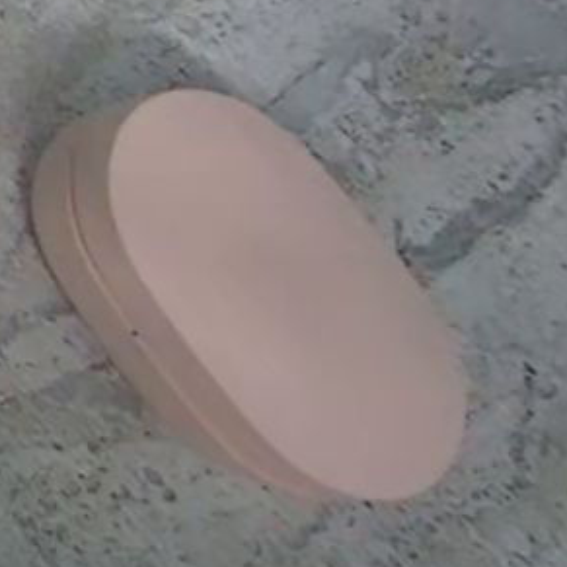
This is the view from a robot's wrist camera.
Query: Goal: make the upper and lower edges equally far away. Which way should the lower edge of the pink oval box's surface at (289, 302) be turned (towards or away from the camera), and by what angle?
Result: Turn it away from the camera by 9°.
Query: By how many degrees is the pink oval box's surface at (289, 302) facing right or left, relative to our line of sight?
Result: Right by 39°.
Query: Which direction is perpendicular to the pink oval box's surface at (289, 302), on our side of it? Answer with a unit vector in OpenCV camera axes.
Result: x=0.63, y=-0.13, z=-0.77
